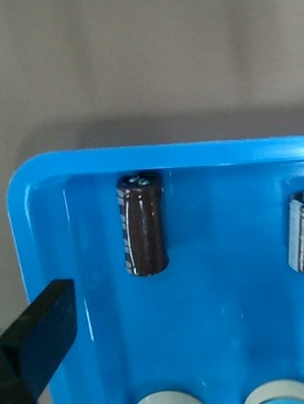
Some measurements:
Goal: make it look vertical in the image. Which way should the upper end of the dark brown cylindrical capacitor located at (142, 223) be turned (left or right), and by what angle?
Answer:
turn it 6° right
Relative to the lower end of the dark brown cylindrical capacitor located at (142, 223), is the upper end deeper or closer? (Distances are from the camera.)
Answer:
closer
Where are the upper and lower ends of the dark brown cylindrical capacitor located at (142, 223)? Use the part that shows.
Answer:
(137, 173) and (148, 275)
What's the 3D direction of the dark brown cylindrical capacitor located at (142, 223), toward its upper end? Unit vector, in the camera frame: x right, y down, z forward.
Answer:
[-0.10, -0.90, -0.42]
